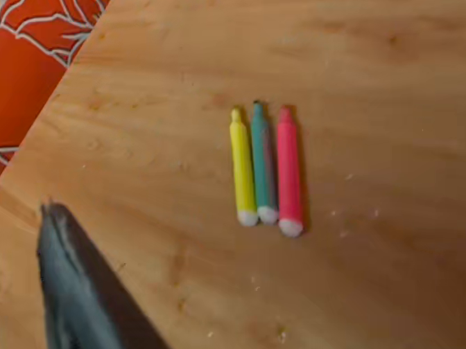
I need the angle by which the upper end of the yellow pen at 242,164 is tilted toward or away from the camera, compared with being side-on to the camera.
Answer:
away by 37 deg
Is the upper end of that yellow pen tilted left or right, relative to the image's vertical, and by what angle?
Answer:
left by 5 deg
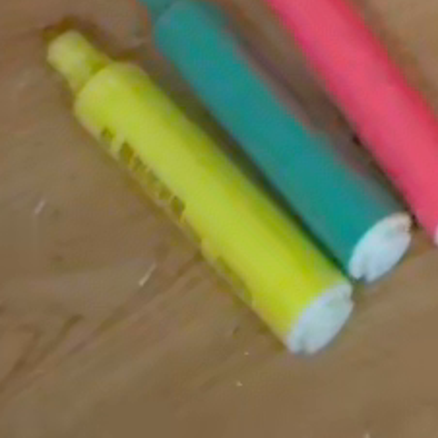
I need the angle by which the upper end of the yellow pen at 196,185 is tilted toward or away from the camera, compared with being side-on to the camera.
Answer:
away by 32 deg
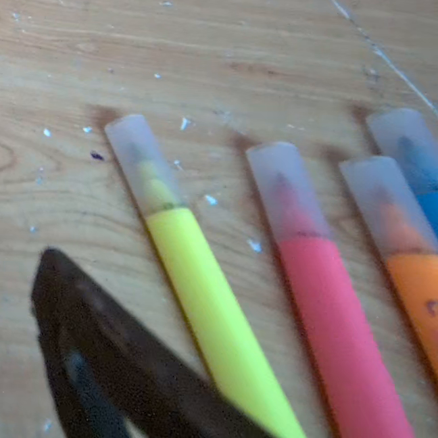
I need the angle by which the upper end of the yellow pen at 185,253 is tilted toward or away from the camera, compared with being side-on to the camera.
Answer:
away by 11 deg
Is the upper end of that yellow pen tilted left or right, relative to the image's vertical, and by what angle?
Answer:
left by 26 deg
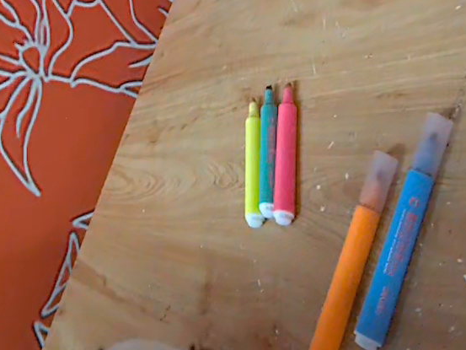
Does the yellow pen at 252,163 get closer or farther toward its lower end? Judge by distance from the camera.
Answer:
closer
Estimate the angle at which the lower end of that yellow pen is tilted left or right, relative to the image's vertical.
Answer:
0 deg
